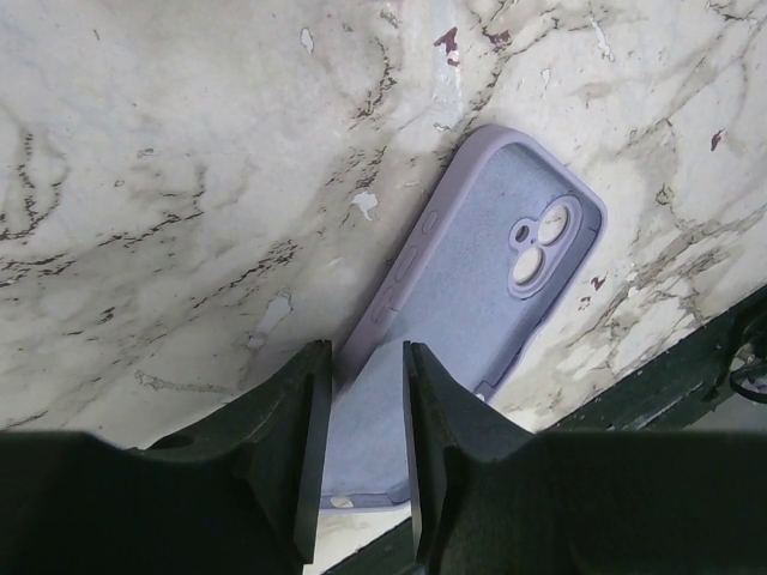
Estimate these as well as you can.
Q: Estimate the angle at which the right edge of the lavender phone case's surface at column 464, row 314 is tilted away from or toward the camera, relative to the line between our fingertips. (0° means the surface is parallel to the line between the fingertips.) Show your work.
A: Normal (right, down, forward): [0.47, 0.49, -0.74]
Line between the fingertips: [1.00, 0.00, -0.01]
Result: away from the camera by 28 degrees
